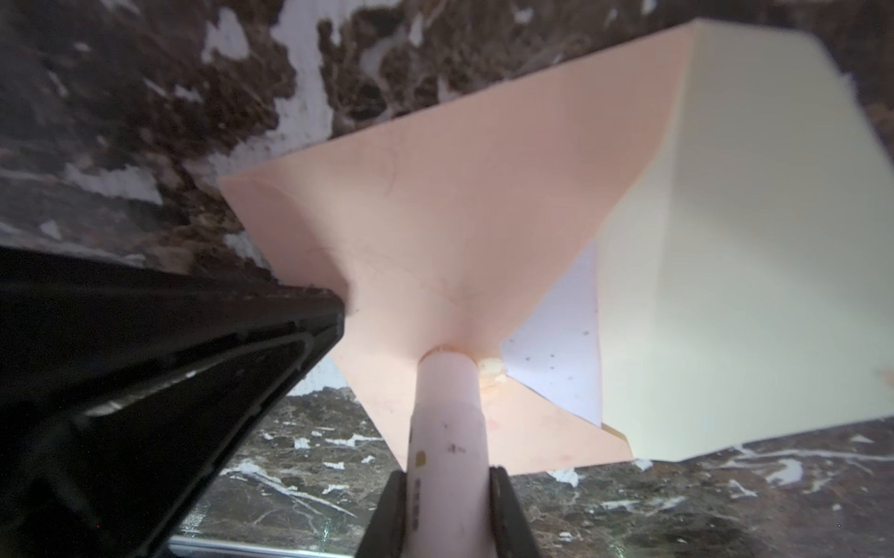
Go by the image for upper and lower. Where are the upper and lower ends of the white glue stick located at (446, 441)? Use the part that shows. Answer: (446, 350) and (446, 557)
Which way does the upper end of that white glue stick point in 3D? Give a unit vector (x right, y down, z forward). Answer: x=0.00, y=-0.62, z=0.79
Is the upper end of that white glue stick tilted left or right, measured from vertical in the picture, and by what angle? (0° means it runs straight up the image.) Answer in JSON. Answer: {"direction": "none", "degrees": 0}
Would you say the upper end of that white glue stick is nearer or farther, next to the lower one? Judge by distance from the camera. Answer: Farther.
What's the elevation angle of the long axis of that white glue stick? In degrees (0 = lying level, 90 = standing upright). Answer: 86 degrees.
